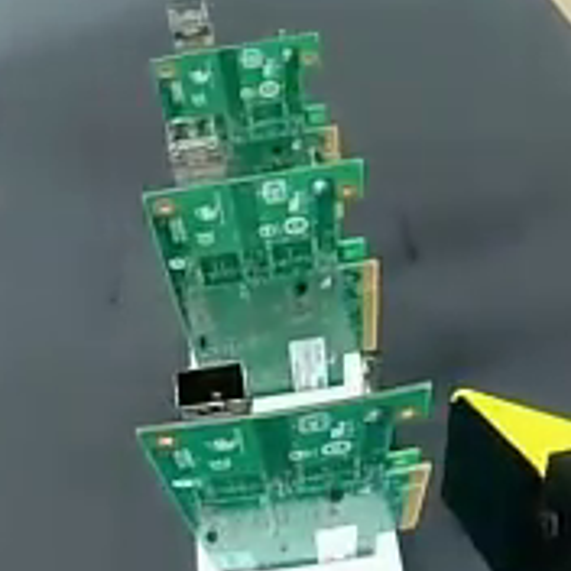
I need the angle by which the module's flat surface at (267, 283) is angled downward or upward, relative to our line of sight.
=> 49° down
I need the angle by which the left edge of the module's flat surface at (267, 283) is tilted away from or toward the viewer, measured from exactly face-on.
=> 9° toward
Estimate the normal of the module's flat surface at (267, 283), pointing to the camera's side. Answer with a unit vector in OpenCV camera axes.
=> x=0.12, y=0.76, z=-0.64
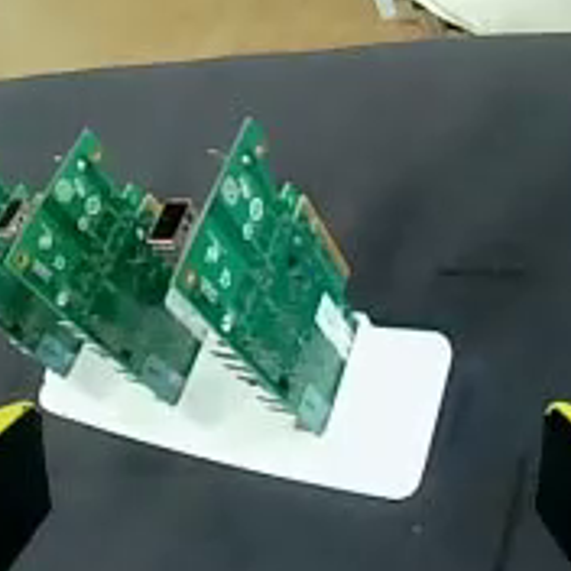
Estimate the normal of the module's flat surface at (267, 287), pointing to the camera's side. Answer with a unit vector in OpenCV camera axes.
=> x=0.86, y=0.12, z=-0.50
